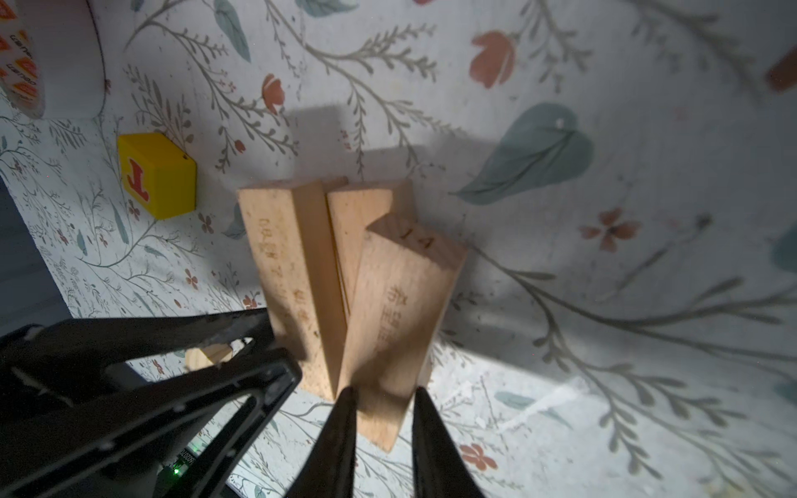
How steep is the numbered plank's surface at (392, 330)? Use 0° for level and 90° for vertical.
1°.
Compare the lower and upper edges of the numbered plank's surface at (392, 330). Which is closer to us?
The upper edge.
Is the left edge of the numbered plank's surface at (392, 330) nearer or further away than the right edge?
Further away.
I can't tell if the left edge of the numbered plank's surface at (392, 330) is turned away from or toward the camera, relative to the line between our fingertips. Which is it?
Away from the camera.
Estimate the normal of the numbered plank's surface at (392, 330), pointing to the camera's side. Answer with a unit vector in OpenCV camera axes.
x=-0.43, y=0.36, z=-0.83
